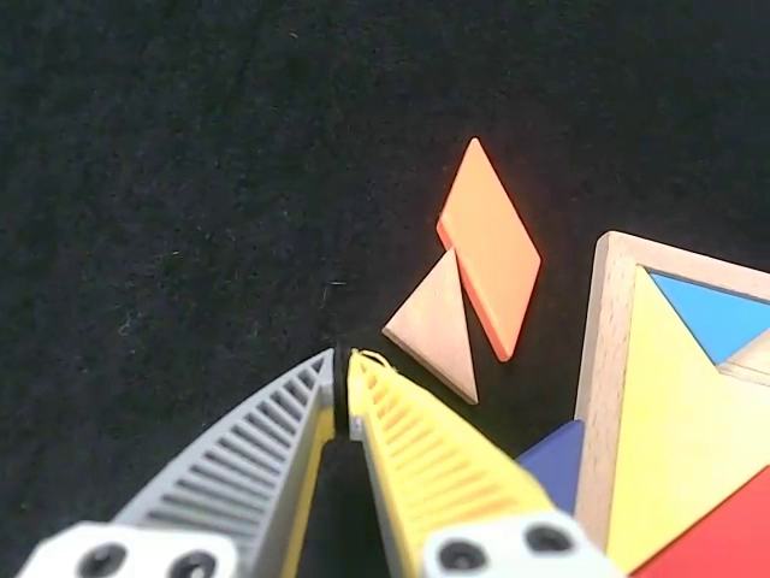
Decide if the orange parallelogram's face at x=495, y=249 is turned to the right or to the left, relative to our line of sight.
Right
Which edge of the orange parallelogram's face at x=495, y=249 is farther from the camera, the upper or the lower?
Upper
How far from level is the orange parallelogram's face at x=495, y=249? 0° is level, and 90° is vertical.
3 deg
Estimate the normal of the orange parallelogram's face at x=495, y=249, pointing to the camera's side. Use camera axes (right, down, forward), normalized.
x=0.19, y=-0.29, z=-0.94
